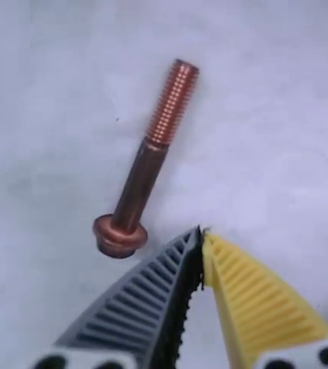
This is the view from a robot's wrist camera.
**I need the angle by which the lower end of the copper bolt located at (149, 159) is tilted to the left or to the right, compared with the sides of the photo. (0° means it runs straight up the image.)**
22° left

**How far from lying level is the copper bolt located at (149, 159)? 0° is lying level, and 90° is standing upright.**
3°

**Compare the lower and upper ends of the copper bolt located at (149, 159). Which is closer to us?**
Upper

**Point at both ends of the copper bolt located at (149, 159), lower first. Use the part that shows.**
(110, 256) and (187, 62)

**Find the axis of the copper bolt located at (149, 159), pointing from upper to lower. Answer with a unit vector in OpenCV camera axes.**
x=-0.35, y=0.85, z=0.39

